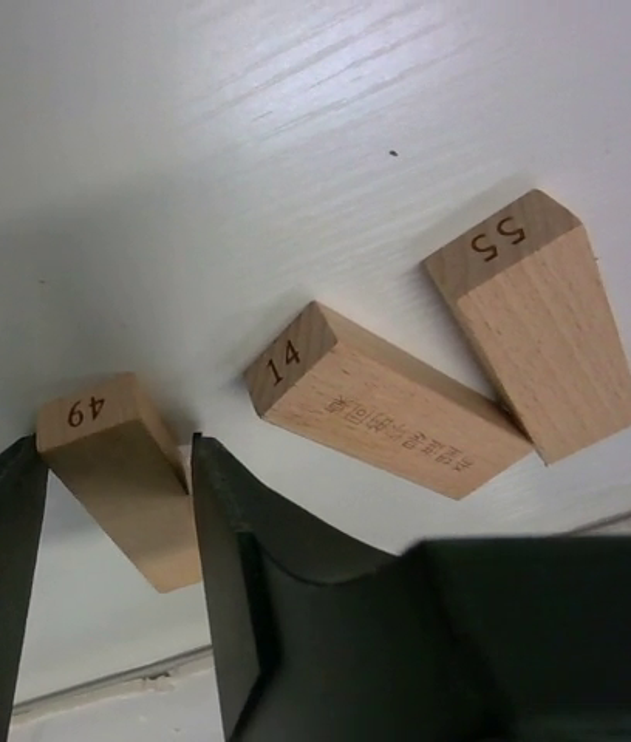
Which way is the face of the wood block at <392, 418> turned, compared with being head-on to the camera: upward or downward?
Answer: down
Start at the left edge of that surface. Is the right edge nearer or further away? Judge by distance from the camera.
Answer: further away
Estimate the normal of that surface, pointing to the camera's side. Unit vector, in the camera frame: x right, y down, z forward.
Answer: x=0.32, y=0.66, z=-0.68
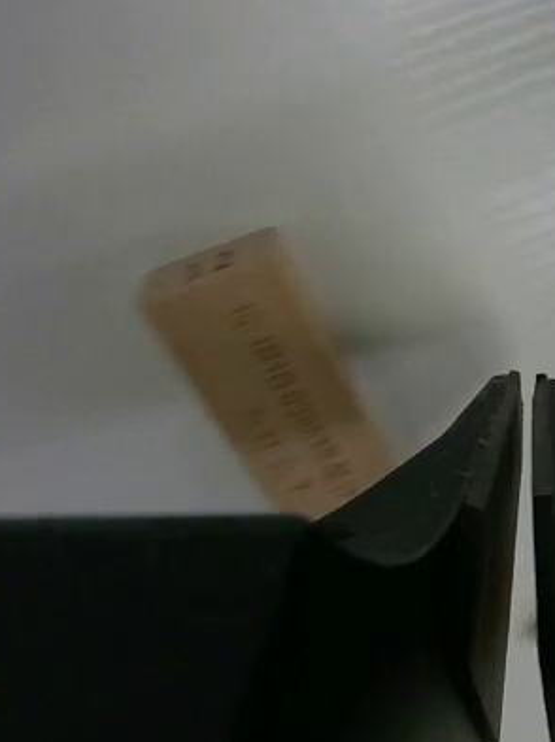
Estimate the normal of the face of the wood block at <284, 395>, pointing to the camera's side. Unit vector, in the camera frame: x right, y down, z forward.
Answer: x=0.01, y=0.53, z=-0.85
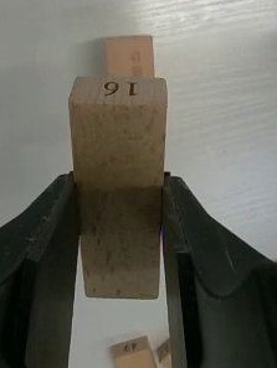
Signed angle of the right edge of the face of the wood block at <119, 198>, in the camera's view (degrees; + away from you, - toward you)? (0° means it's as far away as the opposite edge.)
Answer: -6
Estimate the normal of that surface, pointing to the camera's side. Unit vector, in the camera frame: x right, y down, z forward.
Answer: x=-0.05, y=0.60, z=-0.80
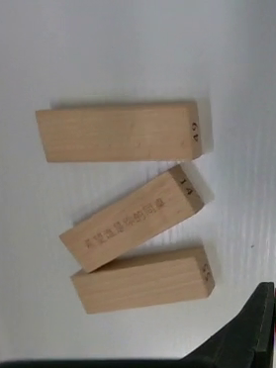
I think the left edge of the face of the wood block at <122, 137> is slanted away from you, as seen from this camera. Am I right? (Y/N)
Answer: Y
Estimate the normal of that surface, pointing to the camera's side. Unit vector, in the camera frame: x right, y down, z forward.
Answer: x=-0.42, y=0.23, z=-0.88
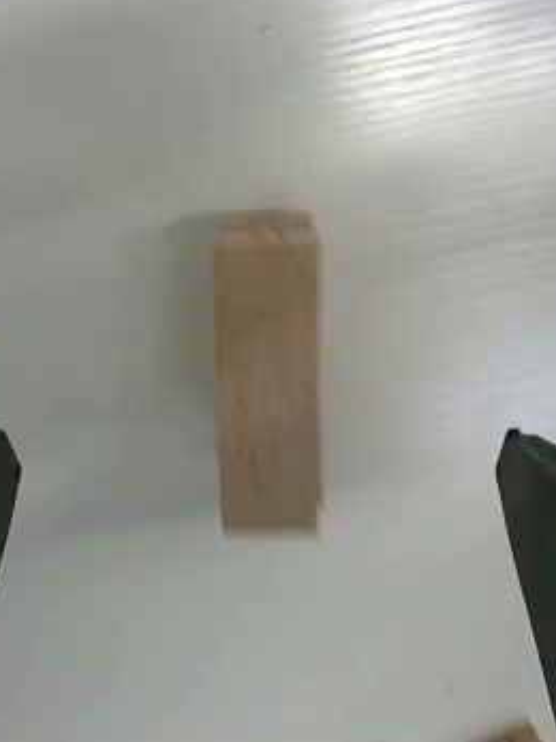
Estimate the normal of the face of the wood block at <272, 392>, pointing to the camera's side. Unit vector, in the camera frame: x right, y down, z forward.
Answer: x=0.01, y=0.27, z=-0.96
